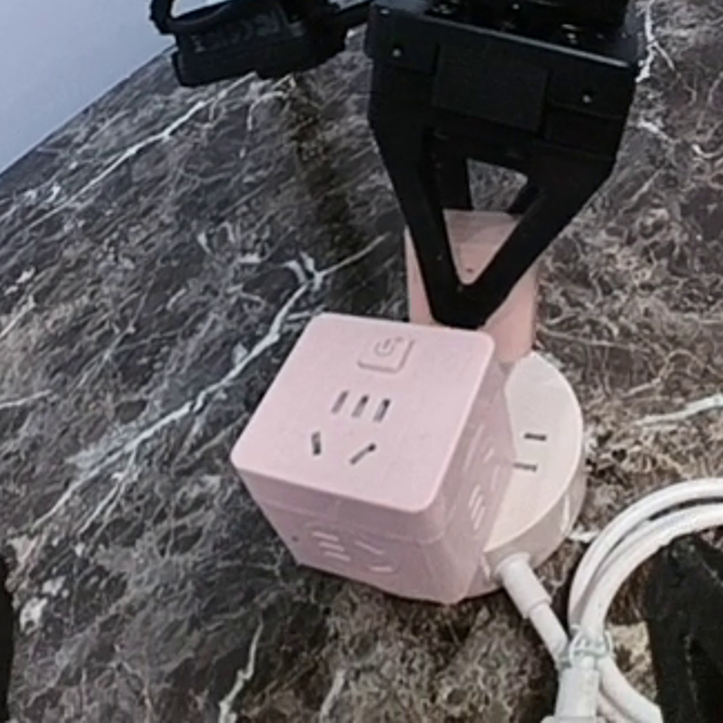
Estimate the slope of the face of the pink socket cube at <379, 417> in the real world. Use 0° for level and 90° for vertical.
3°
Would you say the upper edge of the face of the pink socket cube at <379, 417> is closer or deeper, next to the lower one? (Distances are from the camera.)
deeper
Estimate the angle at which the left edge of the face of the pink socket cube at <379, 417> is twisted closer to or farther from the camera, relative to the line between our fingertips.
15° farther from the camera
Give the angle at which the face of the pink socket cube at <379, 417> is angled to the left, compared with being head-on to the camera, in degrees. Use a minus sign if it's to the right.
16
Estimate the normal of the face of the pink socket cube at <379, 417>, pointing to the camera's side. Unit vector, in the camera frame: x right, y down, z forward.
(-0.25, -0.63, -0.73)
